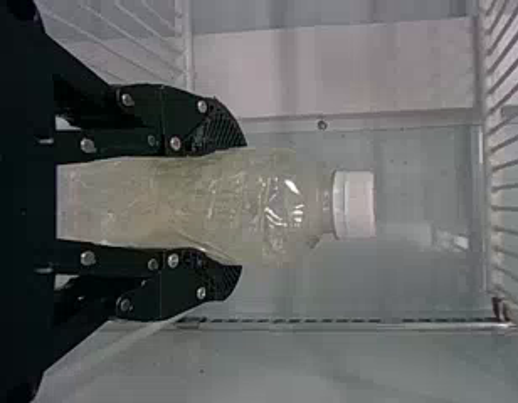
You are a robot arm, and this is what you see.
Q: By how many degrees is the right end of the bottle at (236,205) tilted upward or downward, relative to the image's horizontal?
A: 1 degree down
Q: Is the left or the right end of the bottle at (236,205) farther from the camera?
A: left
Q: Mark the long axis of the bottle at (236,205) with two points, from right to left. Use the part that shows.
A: (374,207) and (58,204)
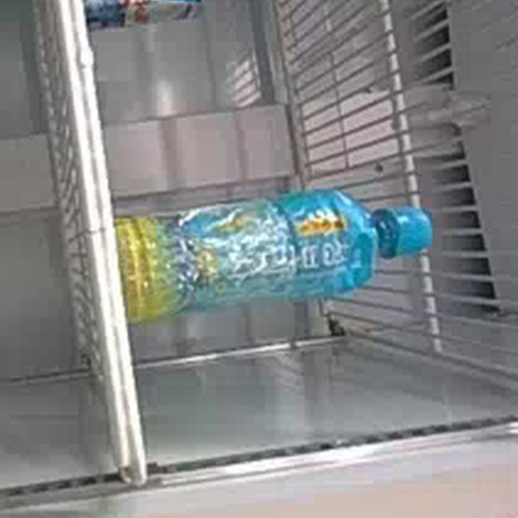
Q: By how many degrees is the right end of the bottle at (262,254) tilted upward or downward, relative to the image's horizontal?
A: 9 degrees up
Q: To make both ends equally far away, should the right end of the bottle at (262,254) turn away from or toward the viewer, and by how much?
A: turn it 25 degrees toward the viewer
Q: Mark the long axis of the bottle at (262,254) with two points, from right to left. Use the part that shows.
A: (432,229) and (121,275)
